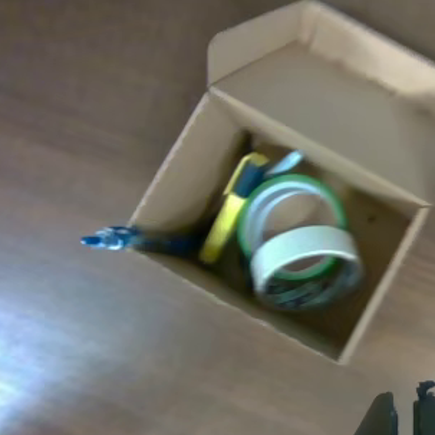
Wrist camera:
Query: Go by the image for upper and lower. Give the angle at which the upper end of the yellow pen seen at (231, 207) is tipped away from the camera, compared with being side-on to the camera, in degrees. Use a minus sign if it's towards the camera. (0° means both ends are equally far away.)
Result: -29
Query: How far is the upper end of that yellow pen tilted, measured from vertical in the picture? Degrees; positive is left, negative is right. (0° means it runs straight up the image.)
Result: -25
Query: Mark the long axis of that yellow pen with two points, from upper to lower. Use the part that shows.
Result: (257, 153) and (205, 262)
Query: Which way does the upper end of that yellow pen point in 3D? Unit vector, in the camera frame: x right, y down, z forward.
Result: (0.35, -0.79, -0.51)
